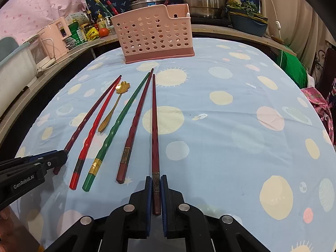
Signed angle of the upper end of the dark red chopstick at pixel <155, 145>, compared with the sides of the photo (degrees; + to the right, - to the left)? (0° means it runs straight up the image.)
-1

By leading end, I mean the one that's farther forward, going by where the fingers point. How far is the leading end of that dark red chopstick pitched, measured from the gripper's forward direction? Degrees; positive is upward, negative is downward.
40

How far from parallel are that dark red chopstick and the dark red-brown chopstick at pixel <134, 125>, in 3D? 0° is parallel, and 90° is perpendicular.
8°

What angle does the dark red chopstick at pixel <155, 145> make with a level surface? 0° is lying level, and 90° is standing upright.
0°

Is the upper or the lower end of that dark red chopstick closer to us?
Lower

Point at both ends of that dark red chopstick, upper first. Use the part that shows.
<153, 74> and <157, 215>

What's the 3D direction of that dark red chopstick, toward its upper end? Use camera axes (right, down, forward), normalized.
[-0.08, -0.73, 0.68]

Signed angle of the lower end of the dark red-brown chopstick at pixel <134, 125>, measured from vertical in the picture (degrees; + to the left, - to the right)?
16

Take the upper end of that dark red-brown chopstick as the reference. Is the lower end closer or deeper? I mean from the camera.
Closer

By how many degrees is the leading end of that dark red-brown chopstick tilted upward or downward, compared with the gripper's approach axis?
Up by 42°

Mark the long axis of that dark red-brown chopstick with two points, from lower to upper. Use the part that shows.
<119, 183> and <153, 68>

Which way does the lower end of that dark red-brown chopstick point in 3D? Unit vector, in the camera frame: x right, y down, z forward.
[-0.07, 0.74, -0.67]

